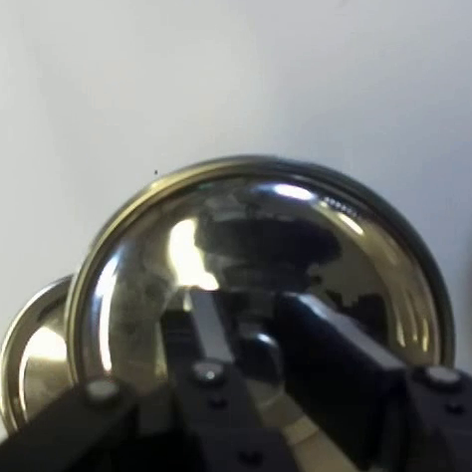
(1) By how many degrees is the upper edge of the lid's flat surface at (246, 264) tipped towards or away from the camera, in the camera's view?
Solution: towards the camera by 8°
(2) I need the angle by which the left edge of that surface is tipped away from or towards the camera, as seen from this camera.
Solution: away from the camera by 1°
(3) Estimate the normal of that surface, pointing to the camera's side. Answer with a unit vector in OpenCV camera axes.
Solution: [-0.03, 0.10, -0.99]
